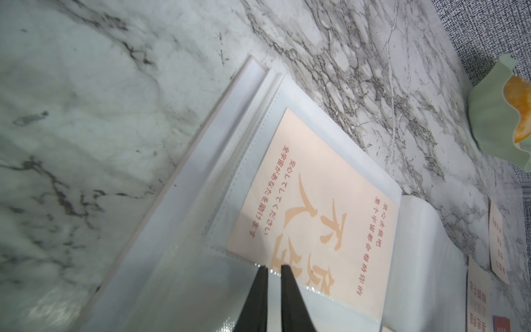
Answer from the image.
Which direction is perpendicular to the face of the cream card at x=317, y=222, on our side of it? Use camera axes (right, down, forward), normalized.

x=0.45, y=-0.15, z=-0.88

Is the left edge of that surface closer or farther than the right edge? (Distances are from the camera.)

closer

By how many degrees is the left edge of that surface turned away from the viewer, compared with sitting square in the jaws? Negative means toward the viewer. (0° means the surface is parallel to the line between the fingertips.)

-29

